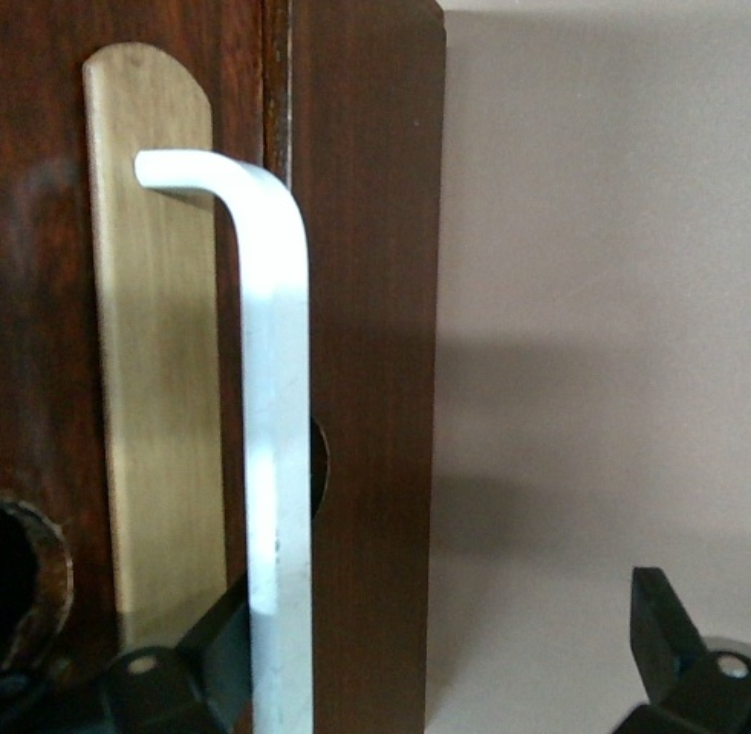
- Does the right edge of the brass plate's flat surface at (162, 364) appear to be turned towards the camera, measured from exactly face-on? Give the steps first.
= Normal (right, down, forward): [0.86, 0.09, -0.50]
Result: No
